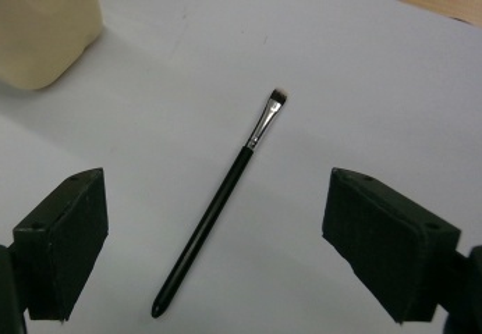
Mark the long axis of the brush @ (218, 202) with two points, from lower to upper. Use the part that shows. (153, 317) and (281, 91)
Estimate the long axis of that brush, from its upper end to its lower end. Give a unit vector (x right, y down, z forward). [-0.43, 0.79, -0.44]
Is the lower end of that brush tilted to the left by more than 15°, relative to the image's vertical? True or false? true
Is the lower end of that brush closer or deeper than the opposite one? closer
